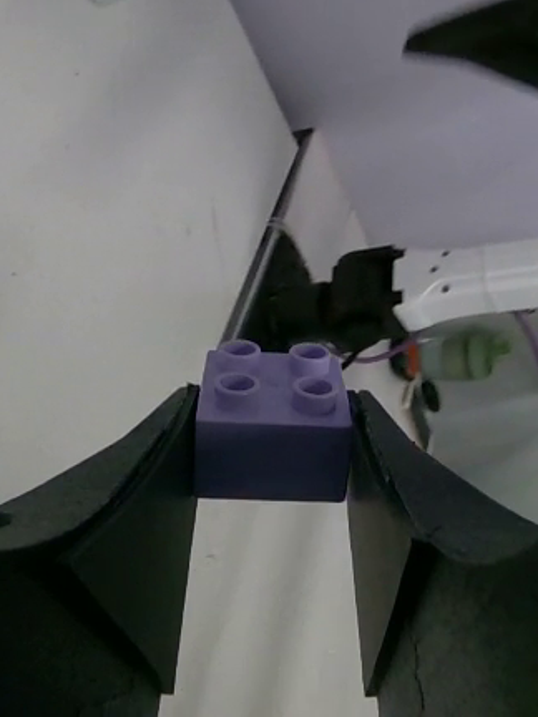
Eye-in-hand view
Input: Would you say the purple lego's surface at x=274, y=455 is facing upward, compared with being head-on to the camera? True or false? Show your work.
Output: Normal (right, down, forward): x=0.00, y=0.56, z=-0.83
Result: False.
